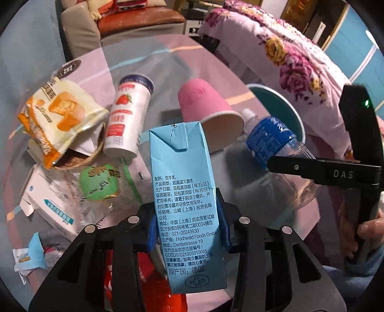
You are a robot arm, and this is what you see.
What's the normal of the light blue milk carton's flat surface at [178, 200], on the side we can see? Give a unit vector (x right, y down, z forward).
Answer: (0.02, -0.32, -0.95)
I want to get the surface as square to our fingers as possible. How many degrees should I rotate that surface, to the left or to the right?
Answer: Turn it to the right by 1 degree
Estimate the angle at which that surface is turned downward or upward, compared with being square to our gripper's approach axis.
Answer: Upward by 34 degrees
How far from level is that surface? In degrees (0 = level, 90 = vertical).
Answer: 9 degrees
